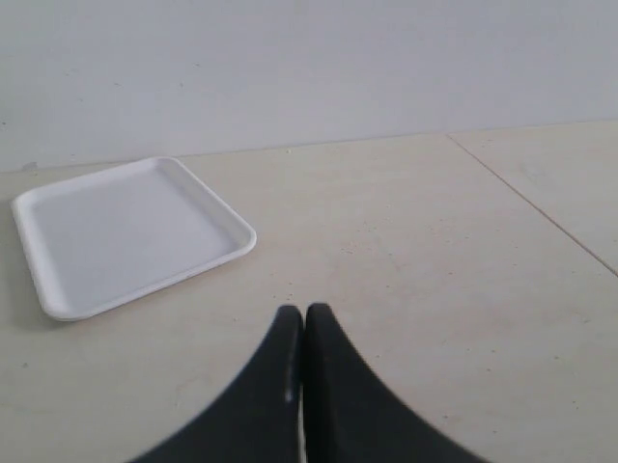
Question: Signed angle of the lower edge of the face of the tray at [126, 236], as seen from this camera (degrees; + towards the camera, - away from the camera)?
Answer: 58

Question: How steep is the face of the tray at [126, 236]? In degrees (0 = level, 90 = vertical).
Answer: 0 deg

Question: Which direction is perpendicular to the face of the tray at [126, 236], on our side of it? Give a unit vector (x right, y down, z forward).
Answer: (0.00, -0.83, -0.55)

